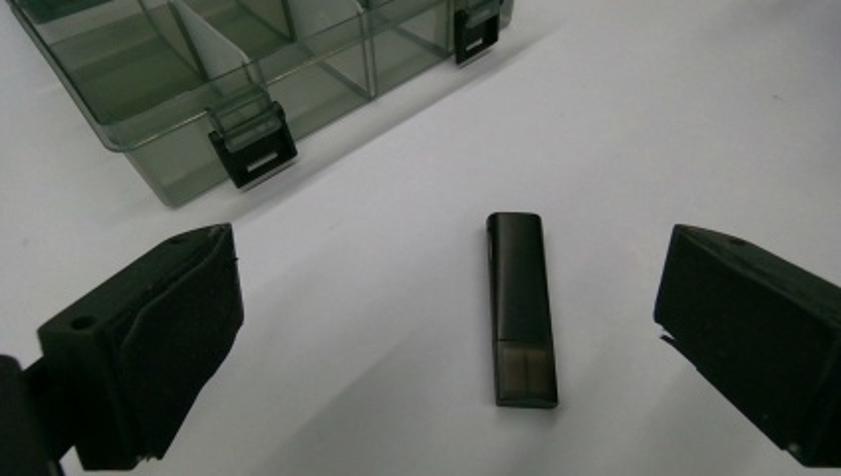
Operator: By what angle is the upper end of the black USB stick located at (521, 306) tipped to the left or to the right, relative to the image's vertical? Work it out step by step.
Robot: Ends: upper (517, 211); lower (526, 407)
Result: 2 degrees left
